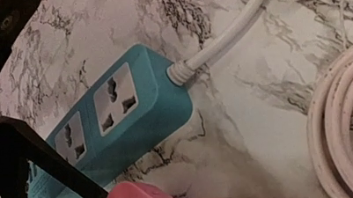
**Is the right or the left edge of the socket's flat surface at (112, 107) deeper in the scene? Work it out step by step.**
Normal (right, down, forward): x=-0.60, y=-0.30, z=-0.74
Result: left

